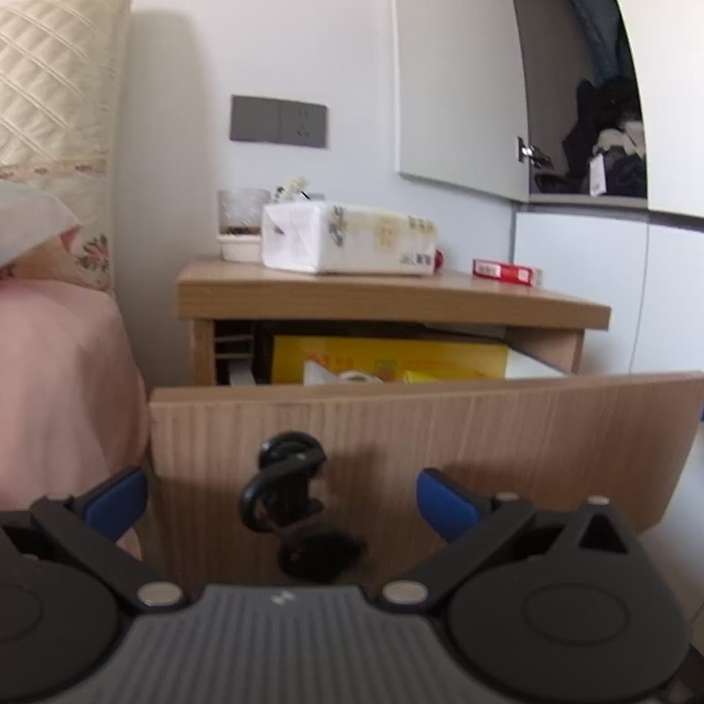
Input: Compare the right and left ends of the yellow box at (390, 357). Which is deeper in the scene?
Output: Right
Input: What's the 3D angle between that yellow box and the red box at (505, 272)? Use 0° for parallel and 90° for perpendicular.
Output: 68 degrees
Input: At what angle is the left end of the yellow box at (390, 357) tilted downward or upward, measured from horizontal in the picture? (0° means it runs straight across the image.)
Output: 4 degrees up
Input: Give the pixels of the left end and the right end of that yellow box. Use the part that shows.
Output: (272, 349) and (507, 365)
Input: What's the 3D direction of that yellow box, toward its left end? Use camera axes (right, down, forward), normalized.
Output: x=-0.90, y=-0.06, z=-0.43
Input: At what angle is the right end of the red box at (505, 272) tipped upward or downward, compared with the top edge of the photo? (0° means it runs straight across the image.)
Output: 11 degrees down
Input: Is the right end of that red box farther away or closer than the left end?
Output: Closer
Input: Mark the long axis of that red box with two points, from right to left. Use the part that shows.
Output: (538, 279) and (472, 266)
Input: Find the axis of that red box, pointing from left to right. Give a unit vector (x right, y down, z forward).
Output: x=0.72, y=0.25, z=-0.65
